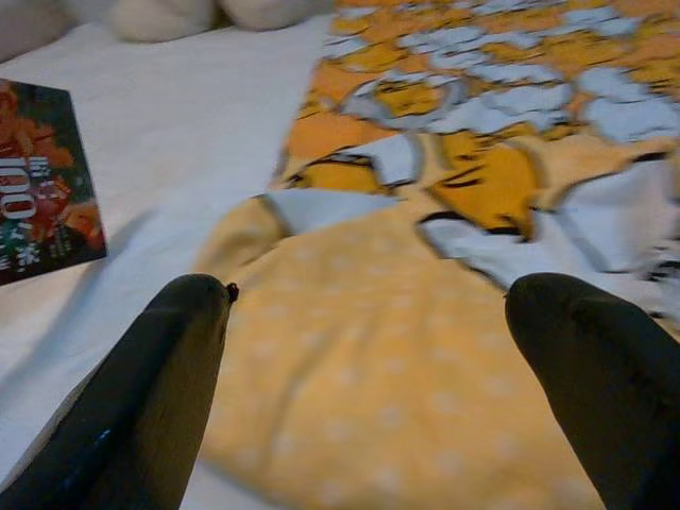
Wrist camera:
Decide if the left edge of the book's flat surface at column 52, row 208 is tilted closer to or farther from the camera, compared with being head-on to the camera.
Closer.
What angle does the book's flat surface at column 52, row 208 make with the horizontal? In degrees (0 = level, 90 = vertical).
81°.
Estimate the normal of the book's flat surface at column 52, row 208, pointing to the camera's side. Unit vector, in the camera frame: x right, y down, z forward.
(0.91, -0.03, -0.42)
